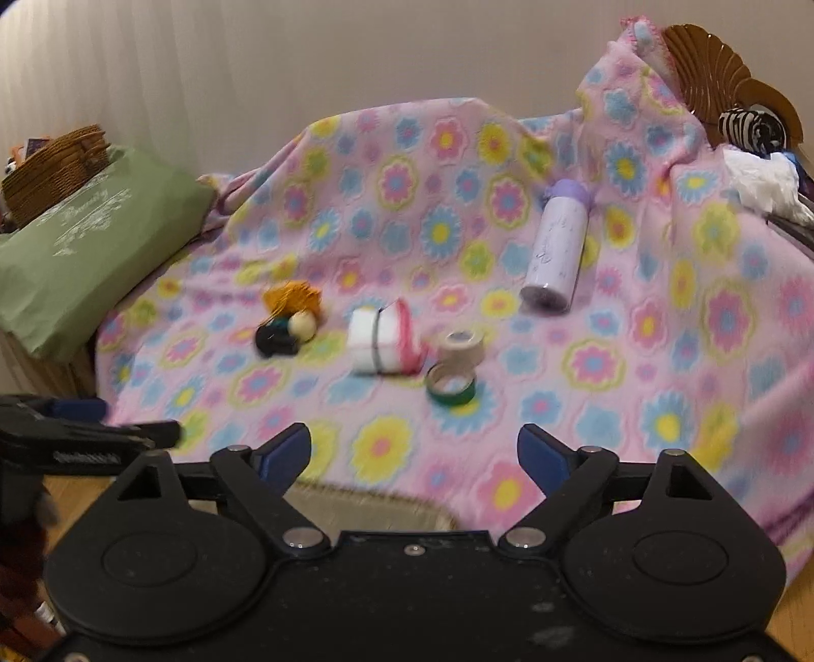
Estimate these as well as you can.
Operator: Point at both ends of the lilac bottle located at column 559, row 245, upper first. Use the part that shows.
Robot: column 575, row 181 and column 541, row 309
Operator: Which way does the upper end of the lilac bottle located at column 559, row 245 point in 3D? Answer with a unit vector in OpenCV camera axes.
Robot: [0.39, -0.88, 0.27]
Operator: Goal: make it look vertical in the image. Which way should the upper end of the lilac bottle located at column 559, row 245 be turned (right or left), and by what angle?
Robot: turn it left by 15°
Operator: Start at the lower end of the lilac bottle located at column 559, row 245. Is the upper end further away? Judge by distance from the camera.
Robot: yes
